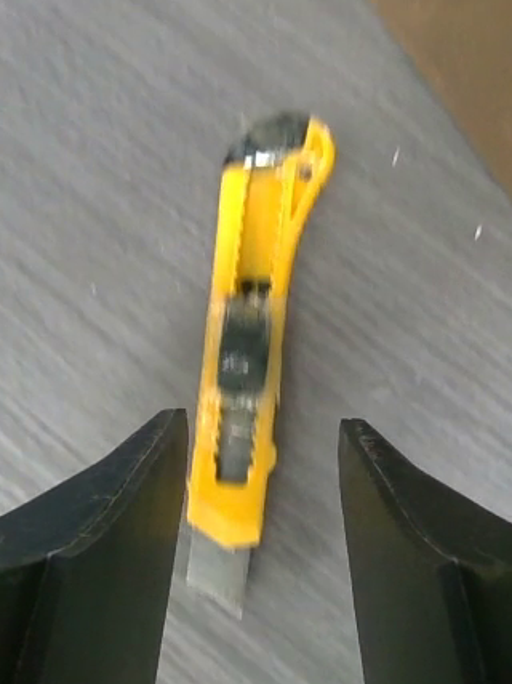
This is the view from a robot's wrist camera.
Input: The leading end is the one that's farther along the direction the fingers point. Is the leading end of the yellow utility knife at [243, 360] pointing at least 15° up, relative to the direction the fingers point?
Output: Yes
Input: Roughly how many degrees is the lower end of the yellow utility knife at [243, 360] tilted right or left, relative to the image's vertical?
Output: Left by 7°
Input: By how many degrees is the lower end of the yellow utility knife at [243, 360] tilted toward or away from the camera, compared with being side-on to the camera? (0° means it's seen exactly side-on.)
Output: Toward by 2°
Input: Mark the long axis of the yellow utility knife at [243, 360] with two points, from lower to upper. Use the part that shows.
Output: [213, 611] and [273, 109]
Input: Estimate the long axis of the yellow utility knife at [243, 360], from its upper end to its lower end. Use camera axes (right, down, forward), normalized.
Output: x=-0.12, y=0.99, z=-0.06
